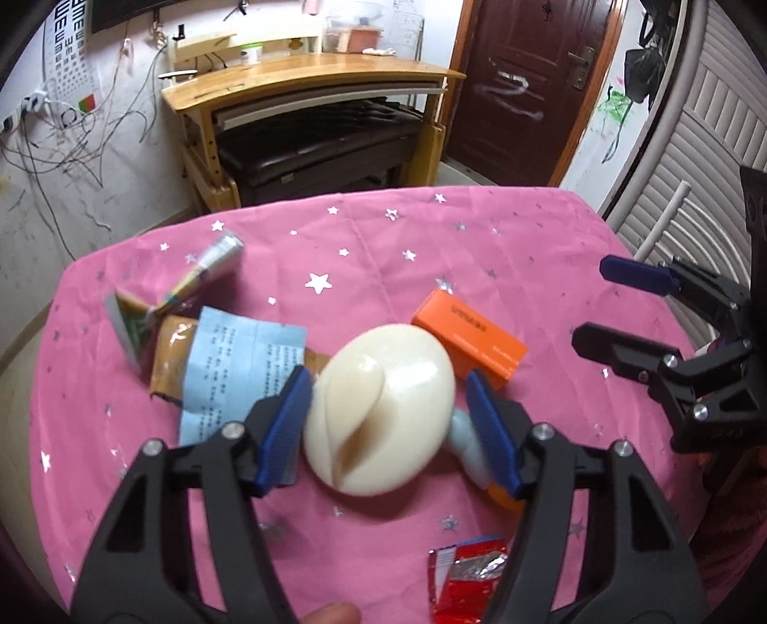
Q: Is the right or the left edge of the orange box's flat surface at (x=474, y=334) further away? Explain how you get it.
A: Normal (right, down, forward): (0.12, -0.54, -0.83)
Result: The right edge
